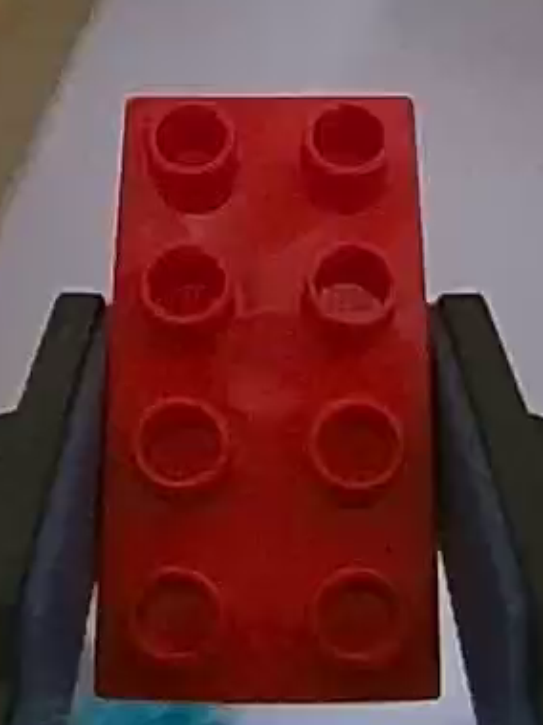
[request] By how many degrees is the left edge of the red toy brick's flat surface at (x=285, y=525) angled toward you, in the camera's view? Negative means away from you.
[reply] -1
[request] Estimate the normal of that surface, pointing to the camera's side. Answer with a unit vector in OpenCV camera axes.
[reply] (-0.04, -0.20, -0.98)
